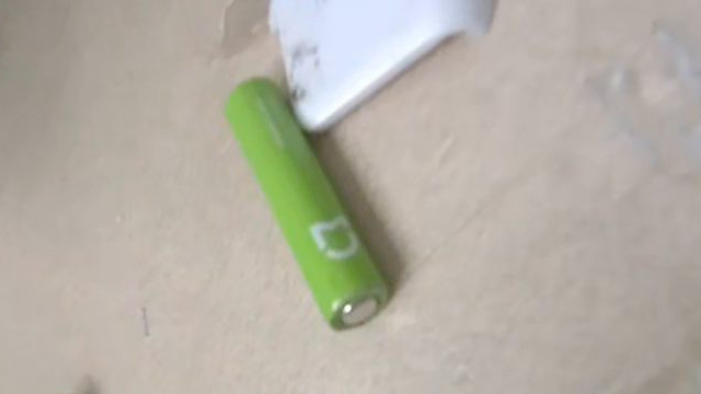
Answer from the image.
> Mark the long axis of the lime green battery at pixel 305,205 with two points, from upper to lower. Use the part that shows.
243,84 and 365,322
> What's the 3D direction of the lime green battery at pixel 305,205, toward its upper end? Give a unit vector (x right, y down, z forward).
[-0.43, -0.73, 0.53]
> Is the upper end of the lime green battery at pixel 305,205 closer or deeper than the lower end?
Deeper.
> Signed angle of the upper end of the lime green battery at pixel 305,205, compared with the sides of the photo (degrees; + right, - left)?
-27
